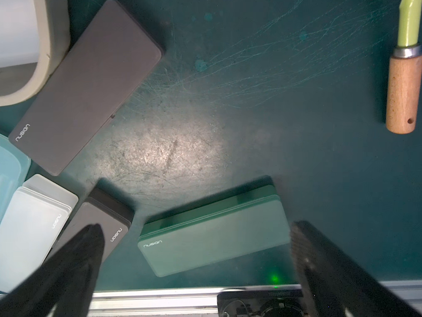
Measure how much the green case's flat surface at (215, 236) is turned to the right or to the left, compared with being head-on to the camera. Right by 4 degrees
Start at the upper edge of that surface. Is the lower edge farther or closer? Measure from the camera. Farther
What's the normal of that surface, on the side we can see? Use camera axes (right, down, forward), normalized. (0.05, 0.48, -0.88)
